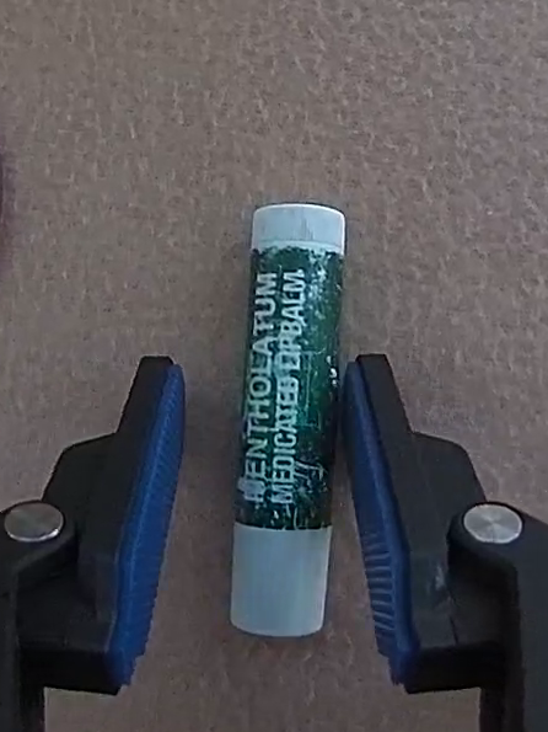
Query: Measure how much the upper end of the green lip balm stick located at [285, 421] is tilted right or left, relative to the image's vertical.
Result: 2° right
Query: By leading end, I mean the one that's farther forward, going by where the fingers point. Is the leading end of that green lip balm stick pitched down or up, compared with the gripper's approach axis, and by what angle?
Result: 60° up
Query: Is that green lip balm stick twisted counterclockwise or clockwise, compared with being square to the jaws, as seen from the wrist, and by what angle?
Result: 3° clockwise
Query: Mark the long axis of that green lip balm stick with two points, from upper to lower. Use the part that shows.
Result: [294, 204] and [275, 636]
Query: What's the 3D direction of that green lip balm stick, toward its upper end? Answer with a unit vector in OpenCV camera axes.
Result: [0.04, -1.00, 0.02]
